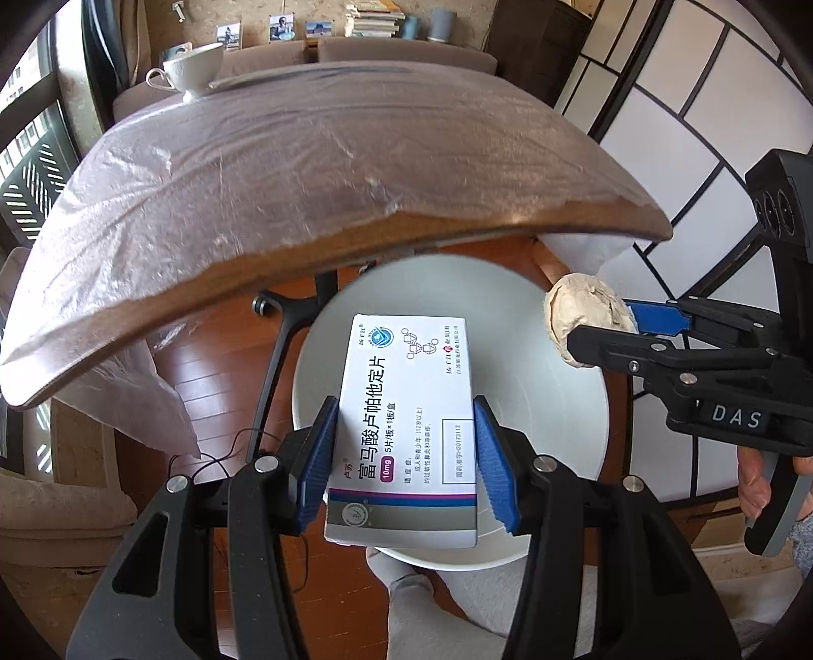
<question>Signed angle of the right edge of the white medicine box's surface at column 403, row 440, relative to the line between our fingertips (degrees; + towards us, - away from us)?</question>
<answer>1</answer>
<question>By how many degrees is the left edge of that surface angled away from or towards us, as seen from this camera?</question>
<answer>0°.</answer>
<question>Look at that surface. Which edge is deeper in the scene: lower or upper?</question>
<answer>The upper edge.</answer>
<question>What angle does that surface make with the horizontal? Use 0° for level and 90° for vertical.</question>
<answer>11°.</answer>
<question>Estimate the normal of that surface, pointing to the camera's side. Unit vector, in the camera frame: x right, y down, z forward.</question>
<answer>[0.01, -0.58, -0.81]</answer>
